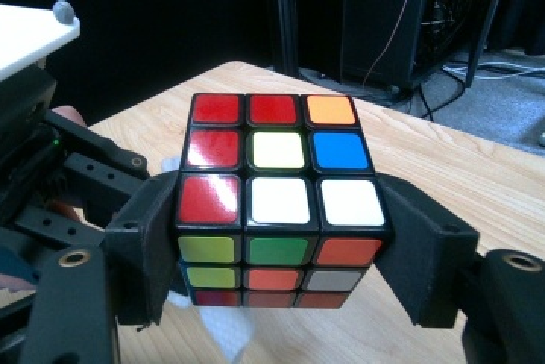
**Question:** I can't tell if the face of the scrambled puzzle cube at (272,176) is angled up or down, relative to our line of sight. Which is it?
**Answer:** Up.

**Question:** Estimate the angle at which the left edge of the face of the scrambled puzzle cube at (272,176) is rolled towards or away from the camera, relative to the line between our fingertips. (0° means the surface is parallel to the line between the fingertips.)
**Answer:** 1° away from the camera.

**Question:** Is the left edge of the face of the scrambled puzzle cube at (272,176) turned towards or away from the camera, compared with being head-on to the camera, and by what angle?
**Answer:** 5° towards the camera.

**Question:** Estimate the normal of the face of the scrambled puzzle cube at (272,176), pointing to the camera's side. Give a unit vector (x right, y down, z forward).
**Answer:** [0.07, -0.62, -0.78]

